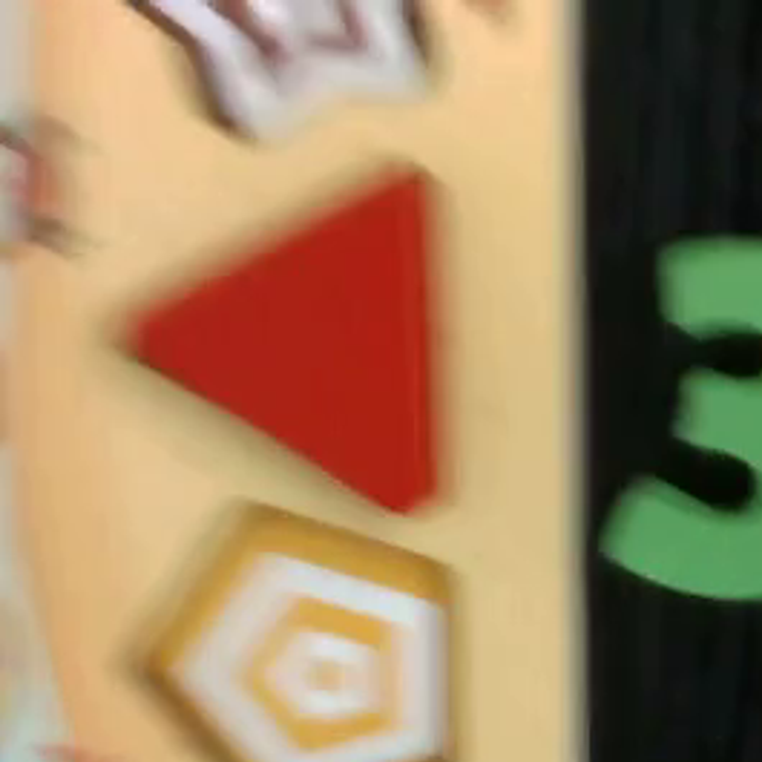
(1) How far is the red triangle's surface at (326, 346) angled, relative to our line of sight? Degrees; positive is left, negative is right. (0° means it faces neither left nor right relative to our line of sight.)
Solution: 16
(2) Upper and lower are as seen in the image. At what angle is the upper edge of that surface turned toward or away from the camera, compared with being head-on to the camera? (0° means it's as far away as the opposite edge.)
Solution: away by 2°
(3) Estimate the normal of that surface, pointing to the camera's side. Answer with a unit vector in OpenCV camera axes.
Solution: [-0.24, -0.02, -0.97]
